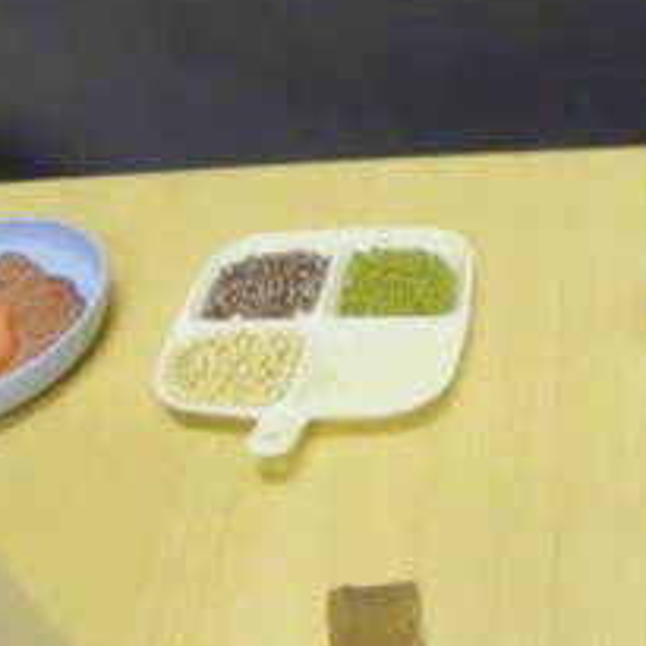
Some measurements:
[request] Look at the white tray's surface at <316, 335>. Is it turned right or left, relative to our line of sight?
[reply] Left
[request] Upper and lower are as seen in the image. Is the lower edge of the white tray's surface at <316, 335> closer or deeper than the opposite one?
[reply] Closer
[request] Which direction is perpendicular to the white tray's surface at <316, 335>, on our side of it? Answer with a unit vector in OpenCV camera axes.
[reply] [-0.20, -0.75, -0.64]
